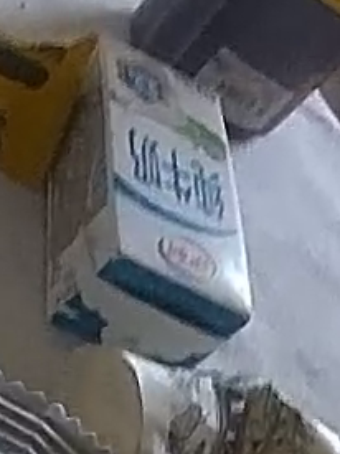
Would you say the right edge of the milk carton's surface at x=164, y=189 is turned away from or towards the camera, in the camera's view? Away.
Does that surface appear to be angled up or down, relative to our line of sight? Up.
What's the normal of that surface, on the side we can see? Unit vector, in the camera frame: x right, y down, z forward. [0.60, -0.58, -0.54]
